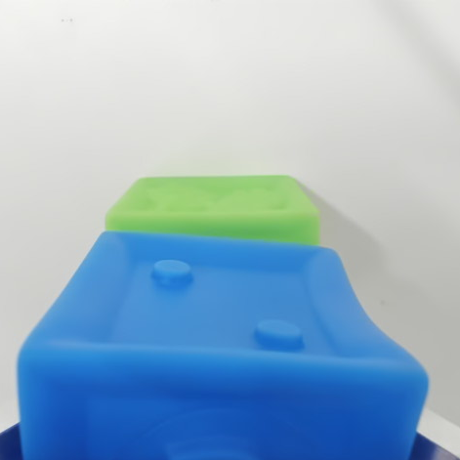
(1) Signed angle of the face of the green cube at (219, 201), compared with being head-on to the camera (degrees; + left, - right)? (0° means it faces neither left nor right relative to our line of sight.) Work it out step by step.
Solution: Normal (right, down, forward): x=0.01, y=-0.96, z=-0.27
Result: 0
